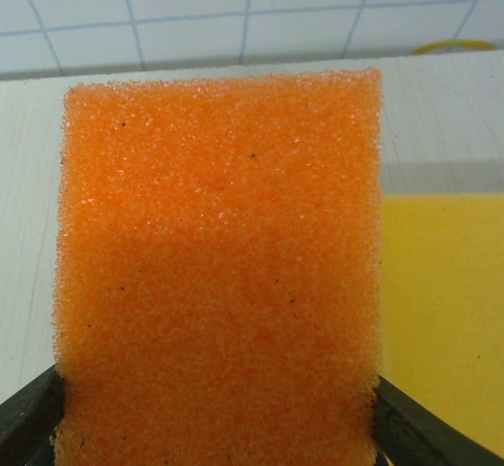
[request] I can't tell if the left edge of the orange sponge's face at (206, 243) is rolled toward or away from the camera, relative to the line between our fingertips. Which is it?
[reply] Away.
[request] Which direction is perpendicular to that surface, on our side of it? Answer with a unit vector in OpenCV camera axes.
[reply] x=-0.05, y=-0.08, z=-1.00
